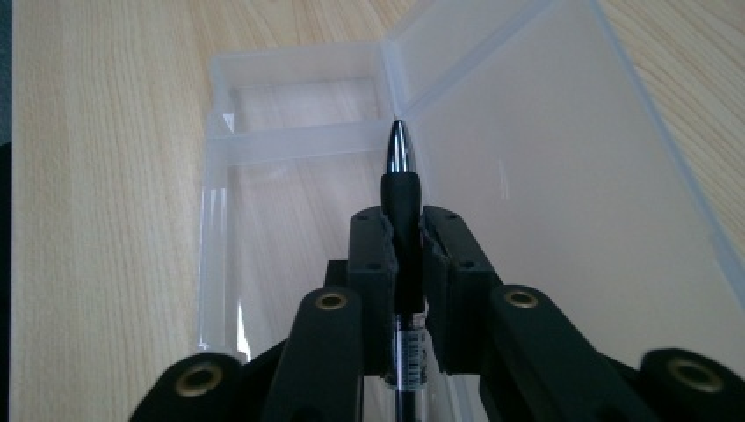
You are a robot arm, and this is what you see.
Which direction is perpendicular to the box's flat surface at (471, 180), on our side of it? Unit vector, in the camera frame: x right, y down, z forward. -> x=0.03, y=-0.41, z=-0.91
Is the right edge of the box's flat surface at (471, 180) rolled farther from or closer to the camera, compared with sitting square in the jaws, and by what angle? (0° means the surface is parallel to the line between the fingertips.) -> 1 deg farther from the camera
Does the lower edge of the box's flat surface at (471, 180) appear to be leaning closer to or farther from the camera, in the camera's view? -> closer to the camera
